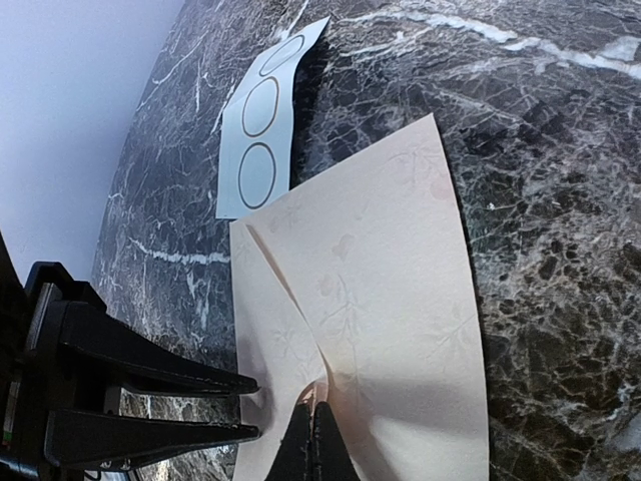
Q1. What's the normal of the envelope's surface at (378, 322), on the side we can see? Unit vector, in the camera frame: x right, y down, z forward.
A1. [-0.69, -0.20, -0.70]

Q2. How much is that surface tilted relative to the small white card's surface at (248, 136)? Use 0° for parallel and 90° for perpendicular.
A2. 11°

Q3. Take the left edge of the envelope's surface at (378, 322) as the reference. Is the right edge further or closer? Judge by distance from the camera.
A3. closer

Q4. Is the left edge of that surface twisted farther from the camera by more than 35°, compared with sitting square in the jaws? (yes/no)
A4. yes

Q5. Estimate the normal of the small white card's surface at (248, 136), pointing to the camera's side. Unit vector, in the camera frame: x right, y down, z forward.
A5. [-0.72, -0.02, -0.69]

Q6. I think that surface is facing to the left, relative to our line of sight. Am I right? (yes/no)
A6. yes

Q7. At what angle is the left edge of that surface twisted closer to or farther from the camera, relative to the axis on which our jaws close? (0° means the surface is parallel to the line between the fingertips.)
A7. farther from the camera by 47°

